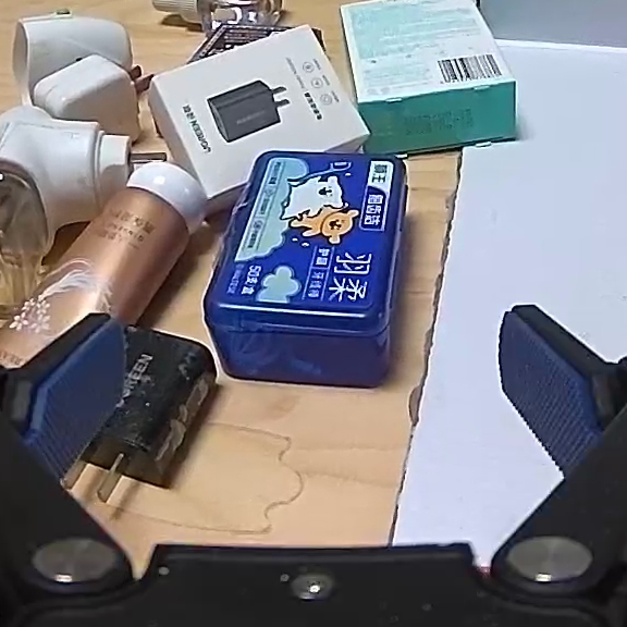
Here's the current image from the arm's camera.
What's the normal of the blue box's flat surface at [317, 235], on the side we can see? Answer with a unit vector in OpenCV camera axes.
x=-0.06, y=-0.68, z=-0.73

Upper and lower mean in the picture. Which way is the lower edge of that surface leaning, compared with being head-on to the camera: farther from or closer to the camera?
Closer

